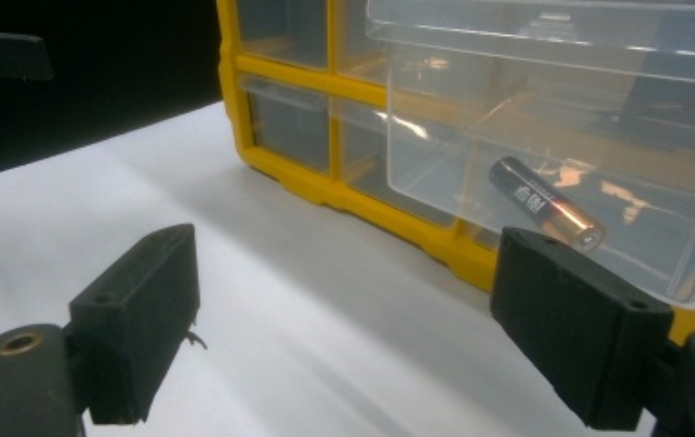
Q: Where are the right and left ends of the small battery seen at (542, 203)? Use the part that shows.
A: (596, 246) and (494, 164)
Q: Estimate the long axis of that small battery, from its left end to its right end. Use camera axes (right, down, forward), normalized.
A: x=0.68, y=0.69, z=-0.25
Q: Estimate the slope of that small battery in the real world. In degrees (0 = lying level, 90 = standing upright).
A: 24°
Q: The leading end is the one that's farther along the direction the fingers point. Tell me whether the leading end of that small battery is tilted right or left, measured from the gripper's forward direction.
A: left
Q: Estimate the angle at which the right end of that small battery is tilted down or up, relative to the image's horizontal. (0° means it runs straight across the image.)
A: down by 39°
